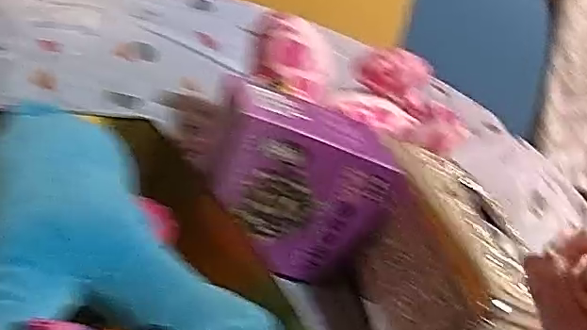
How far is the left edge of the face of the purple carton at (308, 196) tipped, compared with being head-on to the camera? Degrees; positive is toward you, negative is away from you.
17
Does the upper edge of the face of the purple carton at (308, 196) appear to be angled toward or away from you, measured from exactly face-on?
toward
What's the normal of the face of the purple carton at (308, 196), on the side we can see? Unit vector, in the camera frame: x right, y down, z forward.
[0.23, 0.49, -0.84]
